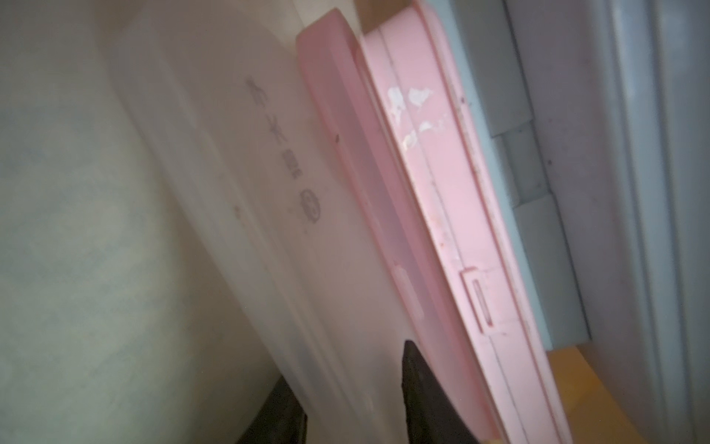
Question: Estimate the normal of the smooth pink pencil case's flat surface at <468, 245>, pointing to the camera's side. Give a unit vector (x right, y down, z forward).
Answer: [-0.07, 0.32, -0.95]

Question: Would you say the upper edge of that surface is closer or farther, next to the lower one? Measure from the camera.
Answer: closer

